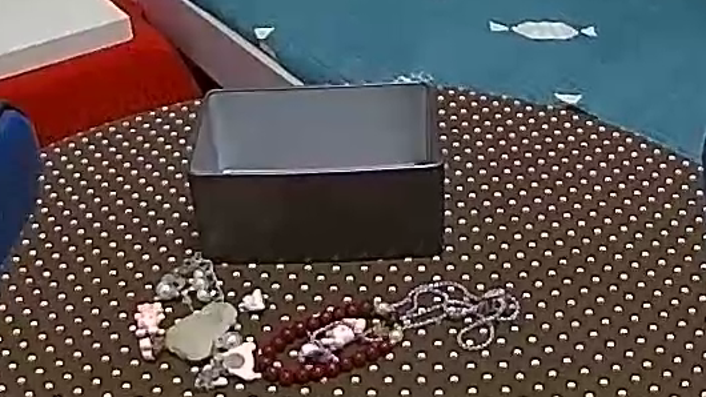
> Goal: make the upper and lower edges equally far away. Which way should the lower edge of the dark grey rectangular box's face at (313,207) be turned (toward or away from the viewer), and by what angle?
Turn it 38 degrees toward the viewer
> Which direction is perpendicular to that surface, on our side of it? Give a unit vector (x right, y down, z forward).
x=0.02, y=0.61, z=-0.79
